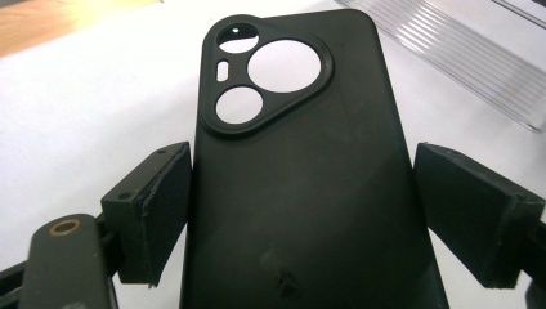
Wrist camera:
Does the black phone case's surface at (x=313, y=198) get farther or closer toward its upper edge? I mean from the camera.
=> farther
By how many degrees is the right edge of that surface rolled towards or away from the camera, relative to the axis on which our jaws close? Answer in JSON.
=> {"direction": "towards", "degrees": 4}
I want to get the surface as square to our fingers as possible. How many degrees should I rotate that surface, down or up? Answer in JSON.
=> {"turn": "down", "degrees": 39}
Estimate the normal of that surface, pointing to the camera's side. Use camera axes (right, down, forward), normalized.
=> [-0.07, -0.37, -0.93]
